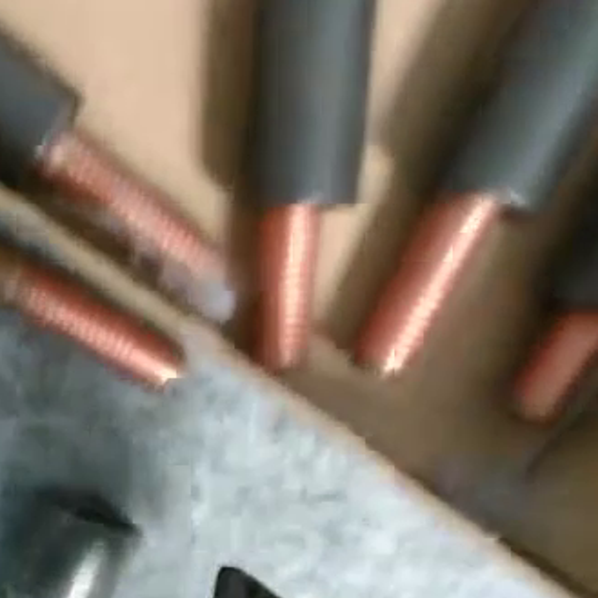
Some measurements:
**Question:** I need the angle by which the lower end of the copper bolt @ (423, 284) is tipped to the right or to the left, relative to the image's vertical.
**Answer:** 30 degrees to the left

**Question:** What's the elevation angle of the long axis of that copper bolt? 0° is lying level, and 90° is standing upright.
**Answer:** 7 degrees

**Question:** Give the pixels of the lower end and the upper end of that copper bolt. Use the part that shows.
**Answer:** (373, 370) and (477, 190)

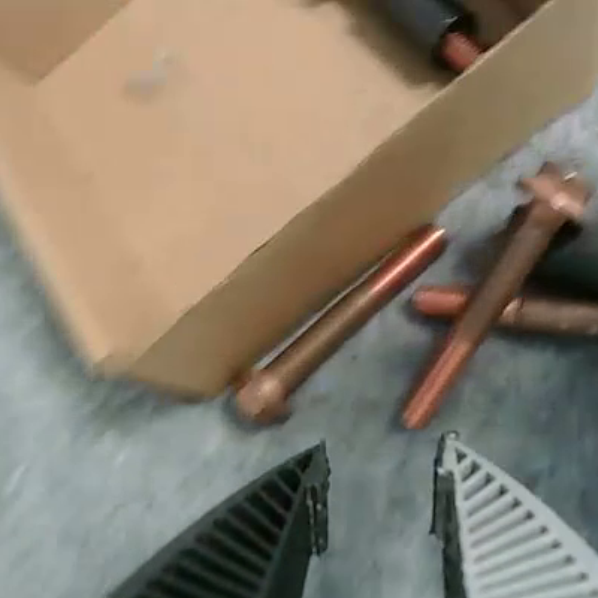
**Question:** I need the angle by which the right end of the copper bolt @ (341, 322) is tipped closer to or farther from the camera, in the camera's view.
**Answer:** 2 degrees farther from the camera

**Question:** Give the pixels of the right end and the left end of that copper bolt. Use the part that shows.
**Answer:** (442, 228) and (241, 416)

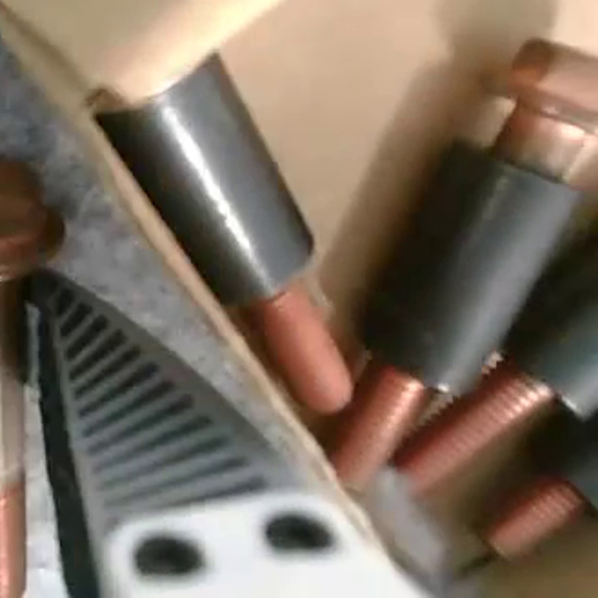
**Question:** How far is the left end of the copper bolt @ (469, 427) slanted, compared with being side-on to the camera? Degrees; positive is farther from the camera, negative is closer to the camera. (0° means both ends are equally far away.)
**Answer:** 4

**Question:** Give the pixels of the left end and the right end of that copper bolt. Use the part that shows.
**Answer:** (403, 477) and (537, 375)

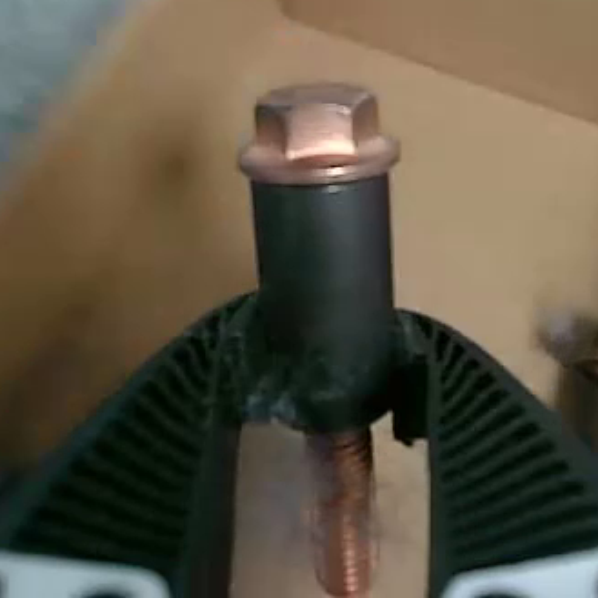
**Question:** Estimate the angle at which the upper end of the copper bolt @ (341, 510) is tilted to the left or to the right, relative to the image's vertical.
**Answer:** 1 degree to the left

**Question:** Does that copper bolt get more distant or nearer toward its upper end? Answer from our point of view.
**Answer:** nearer

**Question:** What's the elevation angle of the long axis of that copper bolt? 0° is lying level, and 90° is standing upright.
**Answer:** 57 degrees

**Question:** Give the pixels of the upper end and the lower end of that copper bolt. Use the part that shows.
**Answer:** (340, 430) and (342, 595)

